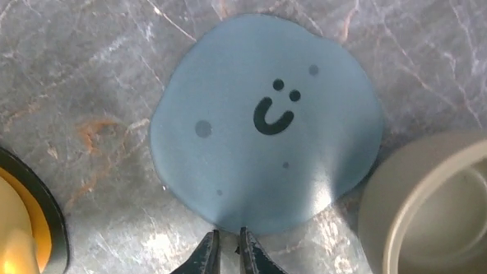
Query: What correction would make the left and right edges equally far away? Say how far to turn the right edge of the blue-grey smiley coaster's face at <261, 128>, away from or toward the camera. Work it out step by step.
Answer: Normal (right, down, forward): x=-0.08, y=0.08, z=-0.99
Result: Turn it away from the camera by 2°
